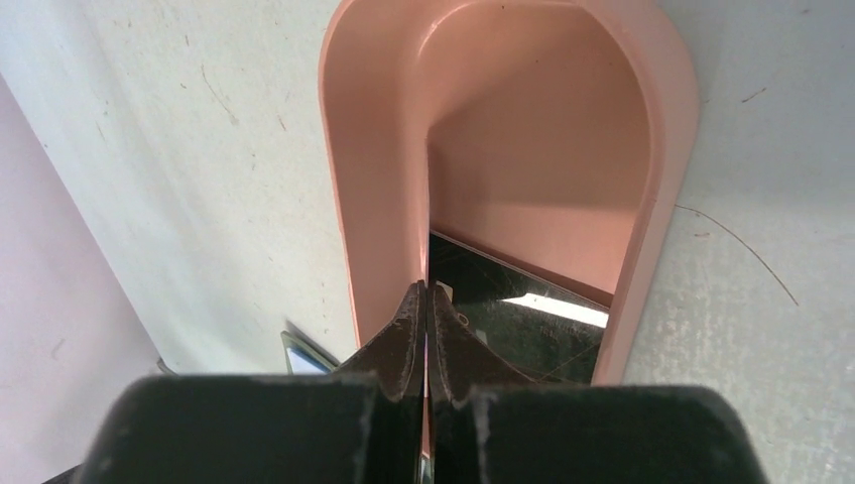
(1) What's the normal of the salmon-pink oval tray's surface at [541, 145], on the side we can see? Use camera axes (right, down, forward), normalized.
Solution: [-0.62, 0.39, -0.68]
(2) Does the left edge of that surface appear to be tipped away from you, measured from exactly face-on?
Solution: Yep
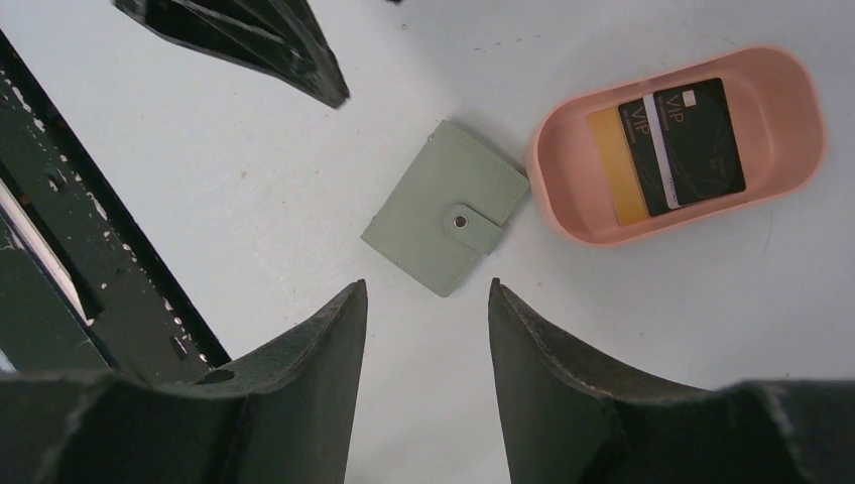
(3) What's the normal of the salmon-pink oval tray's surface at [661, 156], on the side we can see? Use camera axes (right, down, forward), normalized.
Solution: [-0.03, 0.01, -1.00]
